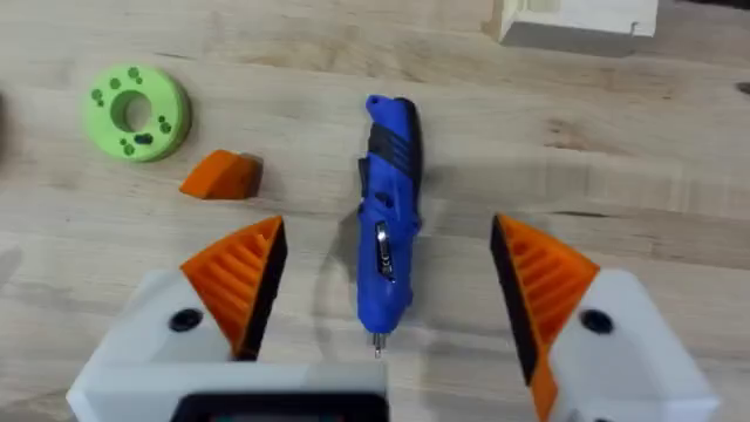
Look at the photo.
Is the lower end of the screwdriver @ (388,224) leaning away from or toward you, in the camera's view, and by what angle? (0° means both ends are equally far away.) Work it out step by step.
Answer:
Ends: lower (378,357); upper (397,96)
Axis, upper to lower (right, down, forward): x=-0.07, y=1.00, z=-0.03
Result: 0°
